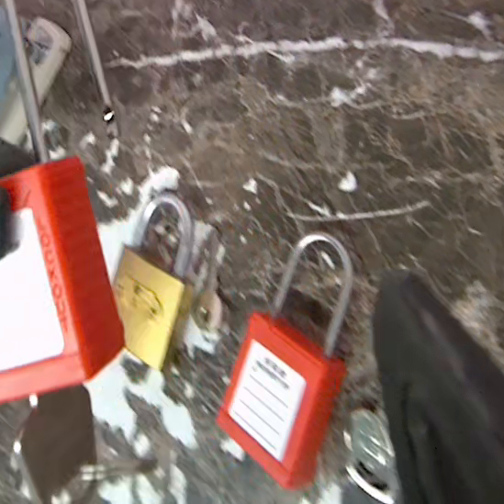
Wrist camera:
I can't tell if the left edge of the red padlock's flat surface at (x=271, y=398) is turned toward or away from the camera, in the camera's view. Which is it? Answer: away
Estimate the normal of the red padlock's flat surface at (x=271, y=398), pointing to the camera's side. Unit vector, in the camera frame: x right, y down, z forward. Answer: x=-0.53, y=-0.08, z=-0.85
